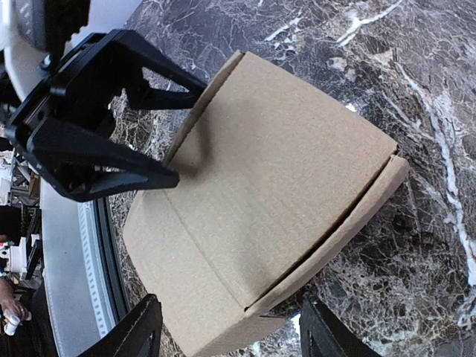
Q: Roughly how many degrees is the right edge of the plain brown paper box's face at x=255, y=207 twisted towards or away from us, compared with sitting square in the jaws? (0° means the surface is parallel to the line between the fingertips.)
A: 34 degrees towards us.
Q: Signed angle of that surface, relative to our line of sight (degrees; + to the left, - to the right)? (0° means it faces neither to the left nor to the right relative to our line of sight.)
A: 29
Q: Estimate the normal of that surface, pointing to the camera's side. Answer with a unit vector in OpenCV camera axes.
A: [-0.55, -0.18, -0.82]
